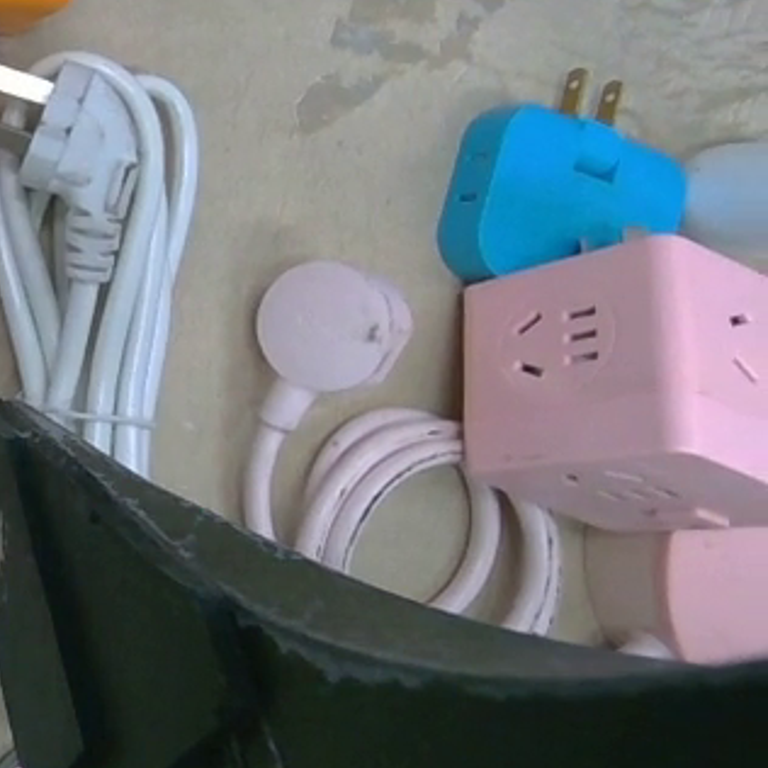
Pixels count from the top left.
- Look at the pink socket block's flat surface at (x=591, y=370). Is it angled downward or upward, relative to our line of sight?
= Upward.
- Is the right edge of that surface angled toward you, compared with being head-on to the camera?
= Yep.
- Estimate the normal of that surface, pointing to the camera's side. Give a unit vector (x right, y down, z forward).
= x=-0.70, y=-0.25, z=-0.67
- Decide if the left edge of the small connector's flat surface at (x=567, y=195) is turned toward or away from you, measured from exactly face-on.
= Toward me.
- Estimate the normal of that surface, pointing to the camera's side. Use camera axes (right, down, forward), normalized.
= x=0.62, y=0.09, z=-0.78
